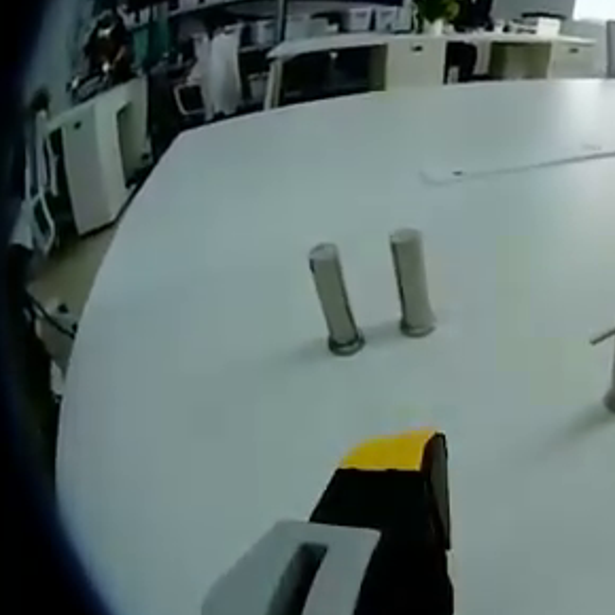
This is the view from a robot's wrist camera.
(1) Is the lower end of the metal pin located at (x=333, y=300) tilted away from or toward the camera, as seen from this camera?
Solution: Away.
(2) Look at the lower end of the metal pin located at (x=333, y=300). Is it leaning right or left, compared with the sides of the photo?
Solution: Right.
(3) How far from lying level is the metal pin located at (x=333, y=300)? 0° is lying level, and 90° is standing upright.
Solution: 89 degrees.
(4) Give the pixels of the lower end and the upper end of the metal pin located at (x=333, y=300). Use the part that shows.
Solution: (x=349, y=354) and (x=321, y=244)
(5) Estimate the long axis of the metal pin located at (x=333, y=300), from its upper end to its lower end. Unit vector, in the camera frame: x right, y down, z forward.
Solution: (0.26, 0.81, 0.52)
